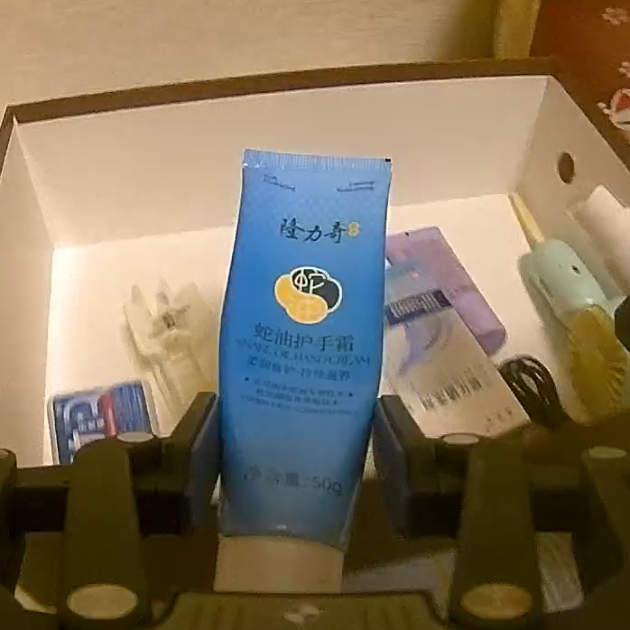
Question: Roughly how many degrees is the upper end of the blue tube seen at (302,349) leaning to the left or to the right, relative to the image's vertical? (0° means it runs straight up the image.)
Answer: 3° to the right

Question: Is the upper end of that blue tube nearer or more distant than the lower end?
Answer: more distant

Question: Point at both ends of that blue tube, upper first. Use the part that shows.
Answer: (313,154) and (292,544)

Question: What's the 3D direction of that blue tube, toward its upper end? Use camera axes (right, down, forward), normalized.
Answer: x=0.04, y=-0.87, z=0.49

